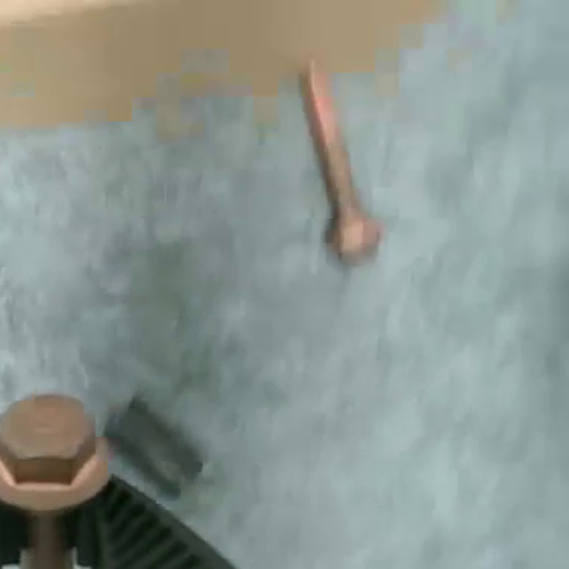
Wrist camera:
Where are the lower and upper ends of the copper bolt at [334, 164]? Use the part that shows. [358, 260] and [310, 64]
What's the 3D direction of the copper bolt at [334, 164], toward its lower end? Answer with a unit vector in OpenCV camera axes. [0.21, 0.93, -0.29]
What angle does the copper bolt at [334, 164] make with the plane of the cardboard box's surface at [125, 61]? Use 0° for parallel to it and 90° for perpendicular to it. 84 deg
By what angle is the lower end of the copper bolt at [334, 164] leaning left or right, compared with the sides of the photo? right by 14 deg
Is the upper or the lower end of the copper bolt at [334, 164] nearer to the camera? the lower end
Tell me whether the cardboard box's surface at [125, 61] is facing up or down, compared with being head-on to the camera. down
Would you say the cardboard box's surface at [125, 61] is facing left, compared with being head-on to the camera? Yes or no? no
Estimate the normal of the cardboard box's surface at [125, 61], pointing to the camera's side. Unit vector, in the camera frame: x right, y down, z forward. [0.25, 0.95, -0.19]
